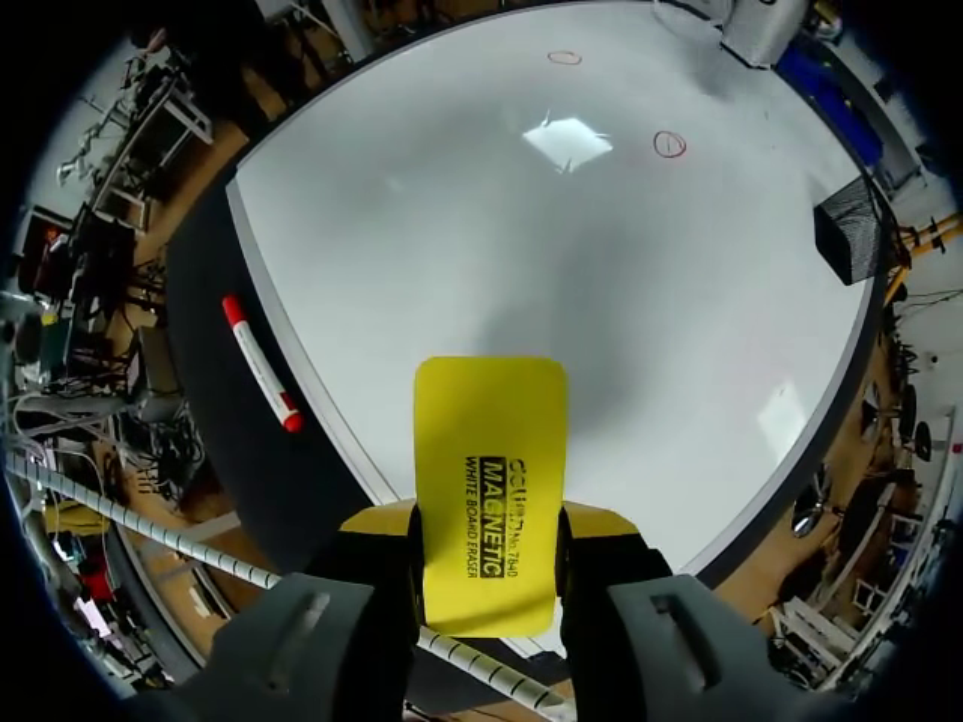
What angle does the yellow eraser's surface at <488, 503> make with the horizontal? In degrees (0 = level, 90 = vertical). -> 6 deg.
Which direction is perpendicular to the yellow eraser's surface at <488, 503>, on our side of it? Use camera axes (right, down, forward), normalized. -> [-0.01, -0.14, -0.99]
